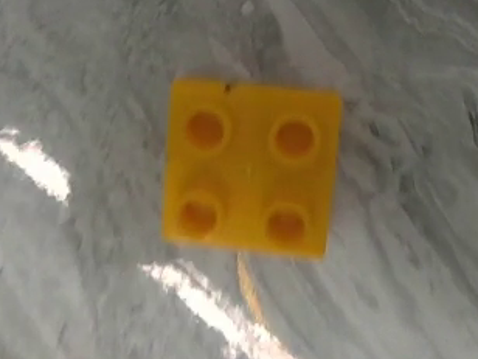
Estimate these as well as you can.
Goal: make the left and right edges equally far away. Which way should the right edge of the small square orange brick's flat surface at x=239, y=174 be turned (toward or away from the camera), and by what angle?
Turn it 7 degrees away from the camera
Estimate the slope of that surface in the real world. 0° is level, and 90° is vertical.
0 degrees
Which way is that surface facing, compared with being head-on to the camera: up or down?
Down
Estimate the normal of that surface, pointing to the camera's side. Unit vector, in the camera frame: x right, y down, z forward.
x=-0.12, y=0.29, z=-0.95
